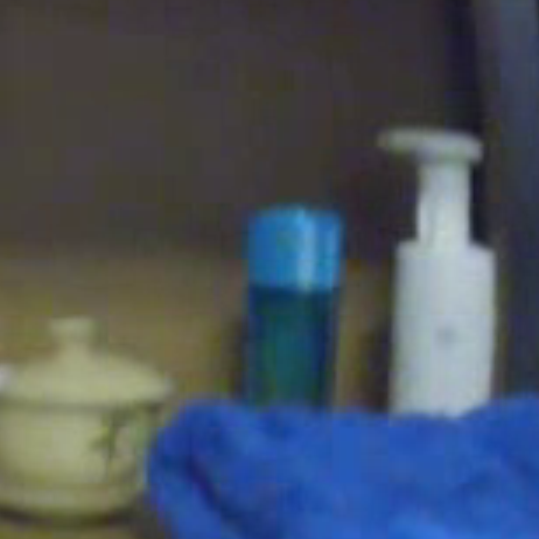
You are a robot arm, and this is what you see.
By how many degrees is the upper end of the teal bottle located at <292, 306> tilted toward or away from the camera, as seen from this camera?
Toward by 4°.
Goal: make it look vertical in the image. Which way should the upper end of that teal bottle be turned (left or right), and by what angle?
Turn it left by 4°.
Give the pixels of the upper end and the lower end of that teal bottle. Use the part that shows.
<297, 205> and <284, 408>
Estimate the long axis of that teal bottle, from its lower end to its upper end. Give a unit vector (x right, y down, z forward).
x=0.07, y=-1.00, z=-0.04
